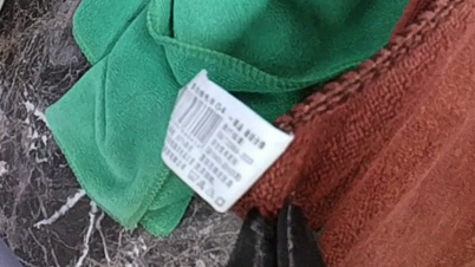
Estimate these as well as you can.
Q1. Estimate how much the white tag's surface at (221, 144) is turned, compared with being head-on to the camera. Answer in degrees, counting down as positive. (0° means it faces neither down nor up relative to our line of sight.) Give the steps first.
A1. Normal (right, down, forward): (-0.43, 0.04, -0.90)
Result: 4

